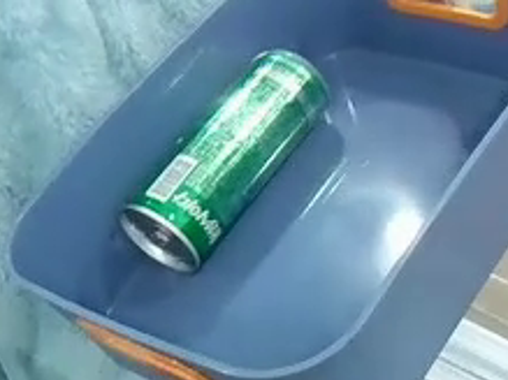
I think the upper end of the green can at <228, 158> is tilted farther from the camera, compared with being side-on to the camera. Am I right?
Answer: yes
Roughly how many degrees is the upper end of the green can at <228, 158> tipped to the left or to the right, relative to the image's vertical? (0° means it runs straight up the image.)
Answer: 39° to the right
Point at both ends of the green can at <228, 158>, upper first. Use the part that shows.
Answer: <308, 62> and <151, 257>
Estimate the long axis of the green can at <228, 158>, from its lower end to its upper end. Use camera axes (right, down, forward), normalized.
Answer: [0.54, -0.72, 0.44]
